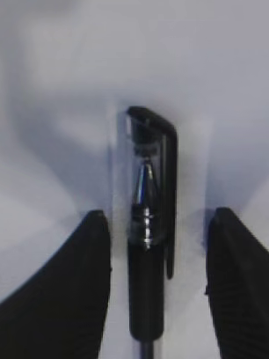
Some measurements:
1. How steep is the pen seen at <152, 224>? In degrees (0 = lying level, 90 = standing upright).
4°.
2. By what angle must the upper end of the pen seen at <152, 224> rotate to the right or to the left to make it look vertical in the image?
Turn it 3° left.
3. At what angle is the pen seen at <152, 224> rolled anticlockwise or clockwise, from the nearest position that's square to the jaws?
3° clockwise.
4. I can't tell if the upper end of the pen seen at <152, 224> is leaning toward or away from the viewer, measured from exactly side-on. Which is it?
Toward.
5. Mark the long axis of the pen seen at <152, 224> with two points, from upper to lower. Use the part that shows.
<159, 107> and <144, 358>
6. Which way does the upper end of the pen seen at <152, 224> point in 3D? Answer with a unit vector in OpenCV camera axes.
[0.04, -0.93, -0.35]
